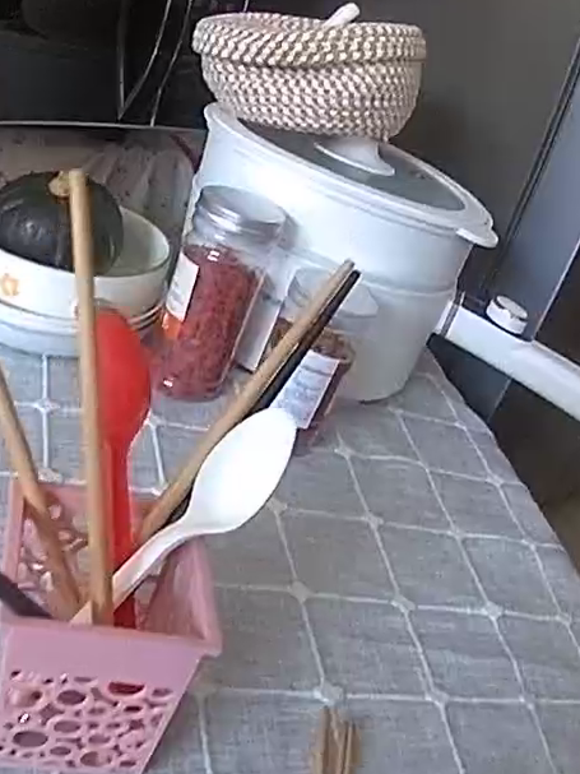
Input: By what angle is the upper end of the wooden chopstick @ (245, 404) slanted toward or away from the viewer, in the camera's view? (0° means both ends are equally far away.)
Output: away from the viewer by 10°
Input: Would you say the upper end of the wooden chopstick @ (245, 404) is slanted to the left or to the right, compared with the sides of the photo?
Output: to the right
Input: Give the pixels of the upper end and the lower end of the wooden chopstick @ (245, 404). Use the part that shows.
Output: (355, 266) and (133, 542)
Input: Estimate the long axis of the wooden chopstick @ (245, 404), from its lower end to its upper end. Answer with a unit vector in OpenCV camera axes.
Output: [0.61, -0.76, 0.22]
